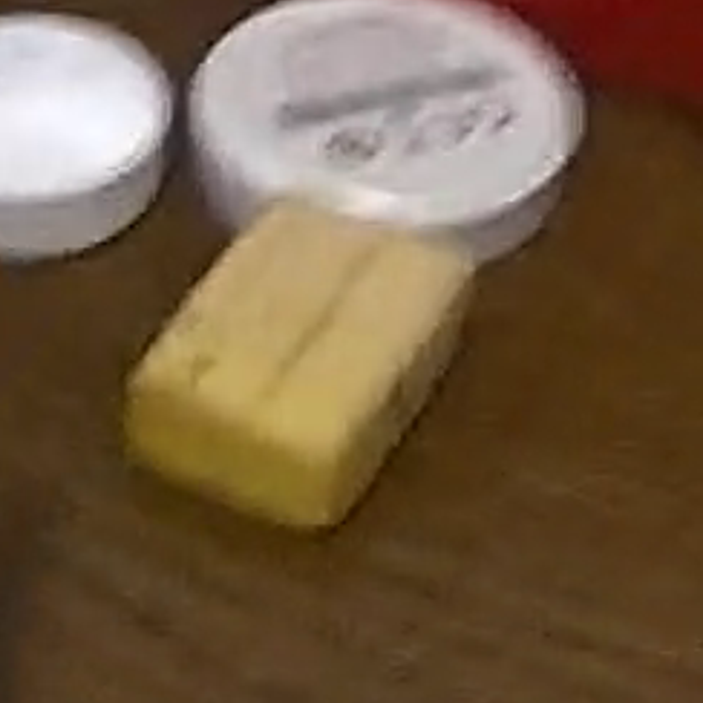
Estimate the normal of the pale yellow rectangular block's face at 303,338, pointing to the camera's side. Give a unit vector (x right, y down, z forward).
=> x=0.05, y=-0.70, z=-0.71
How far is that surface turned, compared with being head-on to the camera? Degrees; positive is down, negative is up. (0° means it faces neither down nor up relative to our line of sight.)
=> -45
